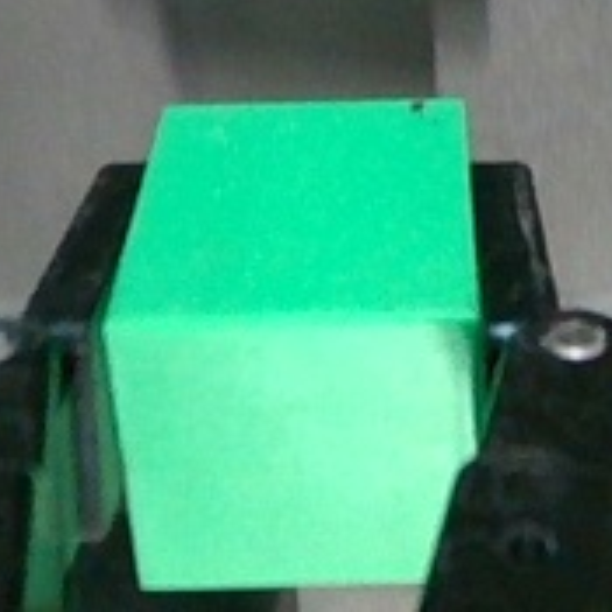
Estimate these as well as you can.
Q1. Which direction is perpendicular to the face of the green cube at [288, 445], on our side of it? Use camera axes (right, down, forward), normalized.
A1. x=-0.08, y=0.57, z=-0.81

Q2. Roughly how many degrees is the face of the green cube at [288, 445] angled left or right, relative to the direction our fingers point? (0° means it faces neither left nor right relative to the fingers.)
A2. 1° left.

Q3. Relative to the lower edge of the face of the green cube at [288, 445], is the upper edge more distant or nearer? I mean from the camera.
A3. Nearer.

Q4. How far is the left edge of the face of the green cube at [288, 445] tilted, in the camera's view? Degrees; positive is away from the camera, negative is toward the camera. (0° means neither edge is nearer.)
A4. 6

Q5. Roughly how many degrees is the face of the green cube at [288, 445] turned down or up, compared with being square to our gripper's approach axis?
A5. 9° down.

